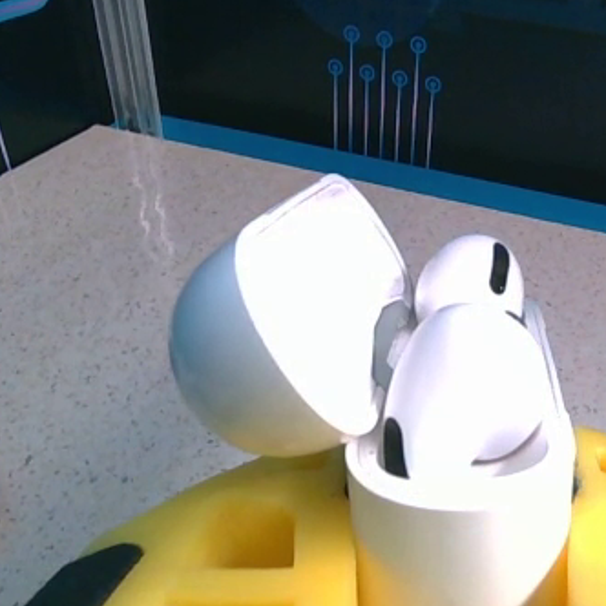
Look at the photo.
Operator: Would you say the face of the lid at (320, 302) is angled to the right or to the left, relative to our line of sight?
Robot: to the right
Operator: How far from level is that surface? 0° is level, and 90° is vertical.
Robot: 51 deg
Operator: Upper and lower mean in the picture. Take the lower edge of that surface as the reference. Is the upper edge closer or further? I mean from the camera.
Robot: further
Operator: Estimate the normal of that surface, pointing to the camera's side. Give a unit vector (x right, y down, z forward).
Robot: (0.74, -0.45, -0.50)
